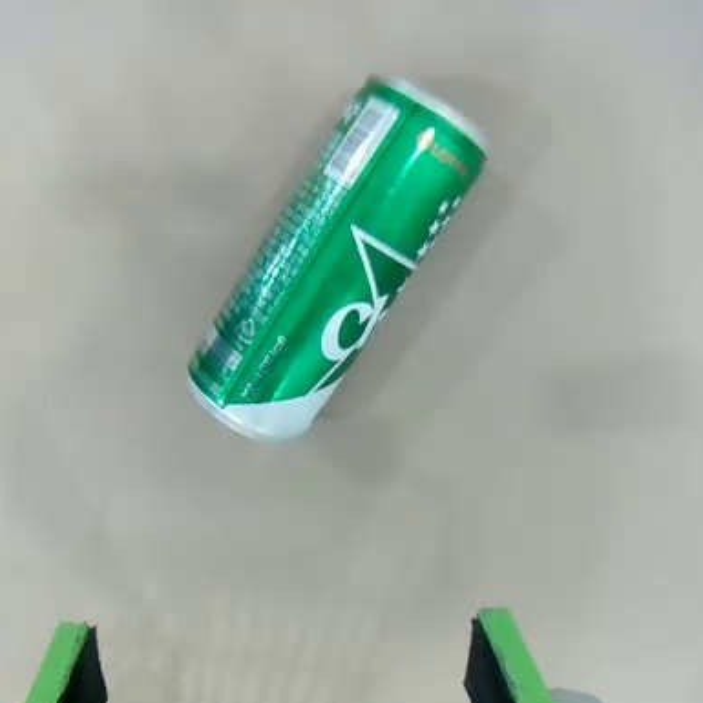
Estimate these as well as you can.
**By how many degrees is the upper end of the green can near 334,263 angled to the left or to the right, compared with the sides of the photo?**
right by 31 deg

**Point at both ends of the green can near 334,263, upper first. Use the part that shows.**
436,98 and 234,429

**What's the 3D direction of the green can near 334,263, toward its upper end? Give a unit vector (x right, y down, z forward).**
x=0.53, y=-0.82, z=-0.21

